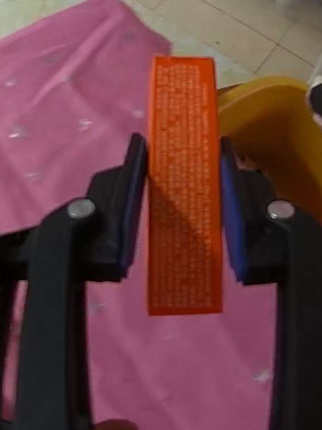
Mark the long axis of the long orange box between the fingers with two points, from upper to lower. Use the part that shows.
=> (180, 55) and (190, 315)
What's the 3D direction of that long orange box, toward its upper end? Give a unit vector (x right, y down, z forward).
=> (-0.02, -1.00, 0.02)
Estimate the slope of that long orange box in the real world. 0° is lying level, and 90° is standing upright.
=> 10°
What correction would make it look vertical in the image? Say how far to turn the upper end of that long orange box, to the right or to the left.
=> Turn it 2° to the right
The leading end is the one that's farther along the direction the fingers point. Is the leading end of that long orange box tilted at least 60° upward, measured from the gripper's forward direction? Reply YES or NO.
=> NO
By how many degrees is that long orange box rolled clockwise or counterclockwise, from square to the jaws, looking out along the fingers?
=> 2° counterclockwise
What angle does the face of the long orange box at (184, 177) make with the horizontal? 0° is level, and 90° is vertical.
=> 10°
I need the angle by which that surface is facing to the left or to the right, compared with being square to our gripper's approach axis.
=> 2° to the left
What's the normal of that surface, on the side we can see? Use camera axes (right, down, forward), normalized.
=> (-0.06, -0.02, -1.00)
